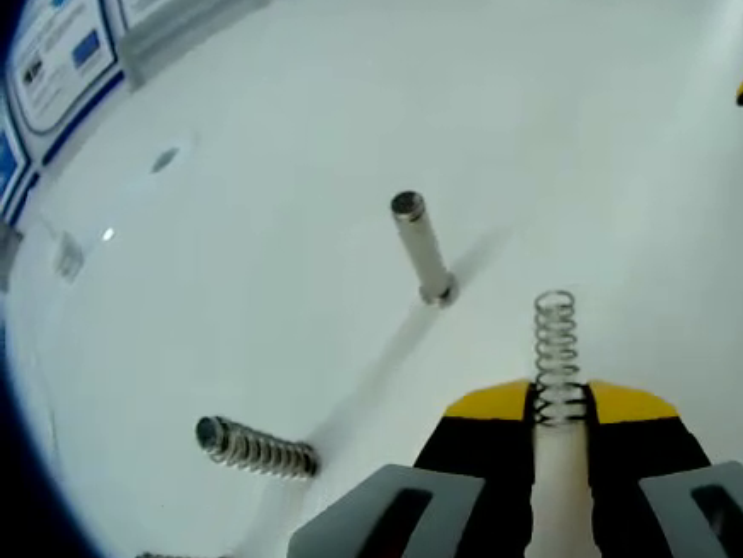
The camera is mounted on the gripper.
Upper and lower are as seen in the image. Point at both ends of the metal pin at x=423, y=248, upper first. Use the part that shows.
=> x=402, y=191 and x=445, y=305
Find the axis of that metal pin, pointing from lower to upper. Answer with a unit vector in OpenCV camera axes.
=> (-0.34, -0.51, -0.79)
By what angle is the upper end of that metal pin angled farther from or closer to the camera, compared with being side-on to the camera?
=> 54 degrees closer.
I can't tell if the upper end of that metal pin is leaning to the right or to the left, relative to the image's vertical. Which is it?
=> Left.
